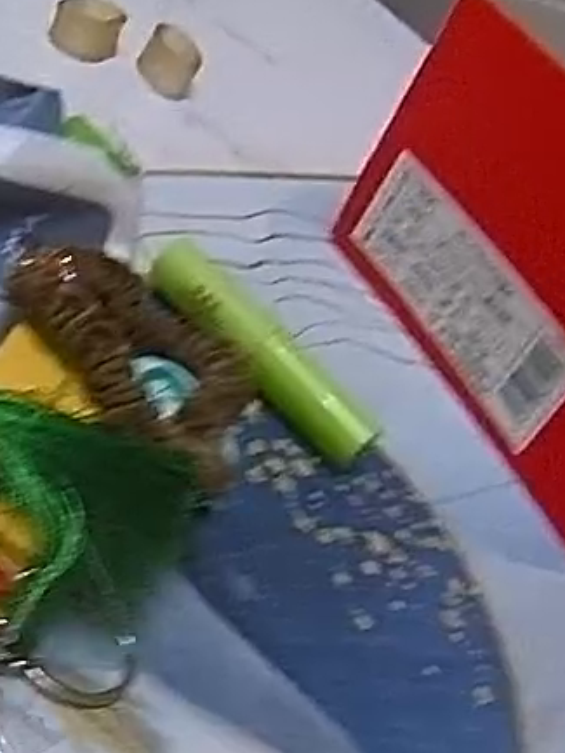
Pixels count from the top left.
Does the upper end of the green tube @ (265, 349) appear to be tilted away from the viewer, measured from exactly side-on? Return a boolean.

true

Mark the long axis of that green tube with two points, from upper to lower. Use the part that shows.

(163, 248) and (363, 452)

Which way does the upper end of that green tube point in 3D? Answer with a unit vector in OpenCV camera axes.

(-0.69, -0.69, 0.22)

